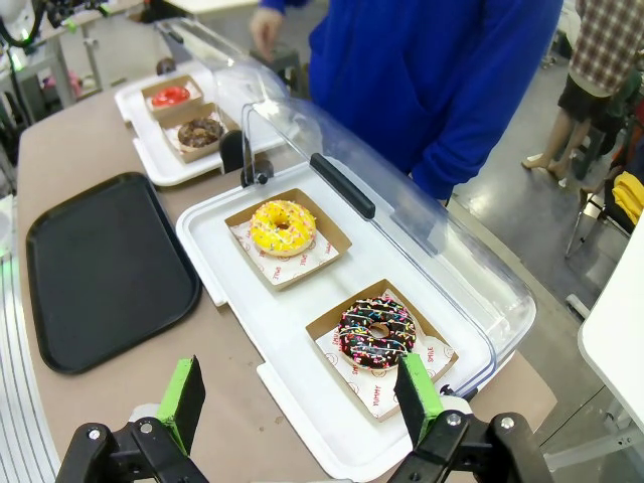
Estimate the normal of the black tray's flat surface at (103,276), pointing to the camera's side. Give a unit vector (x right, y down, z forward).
(0.05, -0.63, -0.77)
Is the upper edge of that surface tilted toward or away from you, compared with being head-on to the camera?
away
